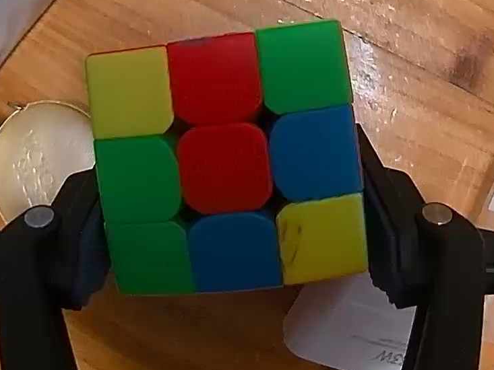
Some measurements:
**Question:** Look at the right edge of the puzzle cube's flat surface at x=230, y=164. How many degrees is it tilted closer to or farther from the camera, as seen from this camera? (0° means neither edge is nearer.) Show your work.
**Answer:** Normal (right, down, forward): (-0.03, 0.17, -0.99)
Result: 4° closer to the camera

